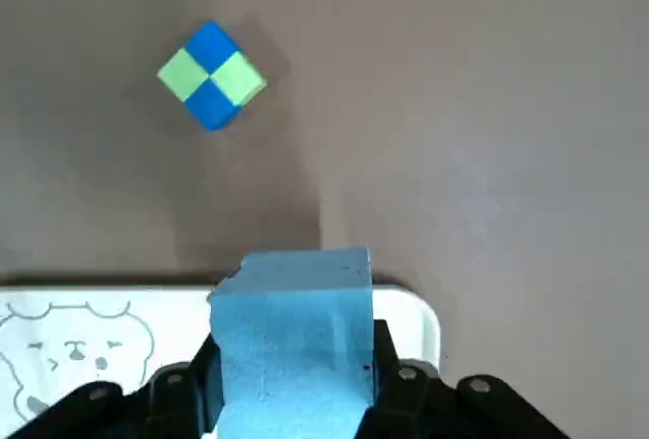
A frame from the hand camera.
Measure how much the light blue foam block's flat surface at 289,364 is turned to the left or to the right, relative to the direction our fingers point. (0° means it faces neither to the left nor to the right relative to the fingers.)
4 degrees left
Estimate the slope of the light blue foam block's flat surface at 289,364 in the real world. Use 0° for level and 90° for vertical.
9 degrees
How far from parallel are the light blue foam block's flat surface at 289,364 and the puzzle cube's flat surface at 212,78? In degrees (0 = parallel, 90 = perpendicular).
11 degrees
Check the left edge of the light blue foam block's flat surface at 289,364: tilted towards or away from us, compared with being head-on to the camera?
Away
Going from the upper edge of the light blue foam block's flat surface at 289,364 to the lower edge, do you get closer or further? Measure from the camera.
Further
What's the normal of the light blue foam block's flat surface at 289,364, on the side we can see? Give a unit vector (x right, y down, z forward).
x=-0.08, y=0.11, z=-0.99
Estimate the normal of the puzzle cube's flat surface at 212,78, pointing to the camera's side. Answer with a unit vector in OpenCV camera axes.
x=0.00, y=0.28, z=-0.96
